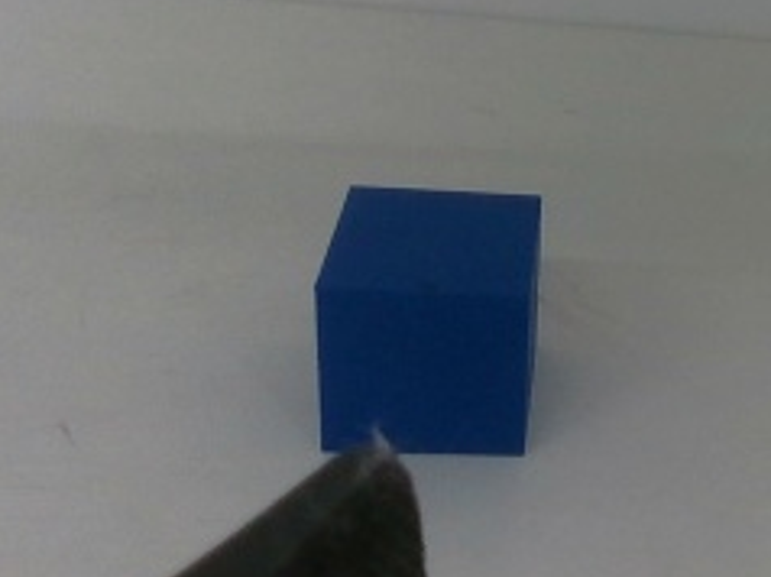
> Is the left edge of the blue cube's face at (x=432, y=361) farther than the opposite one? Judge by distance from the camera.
Yes
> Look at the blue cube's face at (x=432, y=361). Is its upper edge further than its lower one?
No
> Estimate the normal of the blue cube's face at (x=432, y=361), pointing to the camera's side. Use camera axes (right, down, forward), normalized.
(-0.15, 0.54, -0.83)
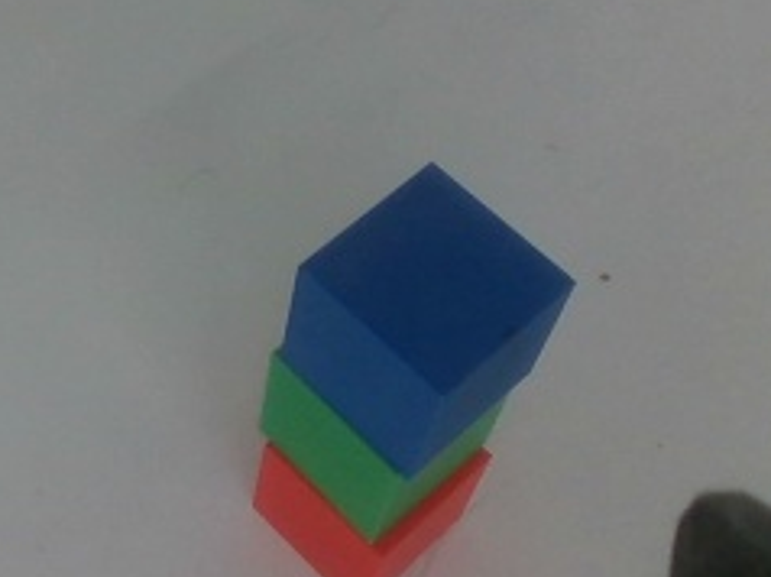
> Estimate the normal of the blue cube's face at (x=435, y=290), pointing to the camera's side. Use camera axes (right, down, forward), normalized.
(0.10, -0.36, -0.93)
